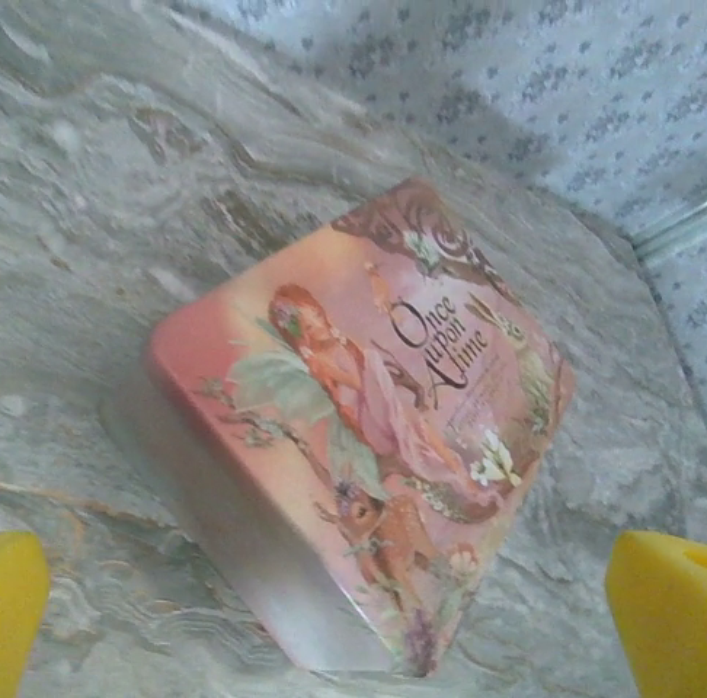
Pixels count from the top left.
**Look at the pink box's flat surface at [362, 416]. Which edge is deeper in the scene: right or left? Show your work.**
Normal (right, down, forward): (0.60, -0.41, -0.69)
Result: right

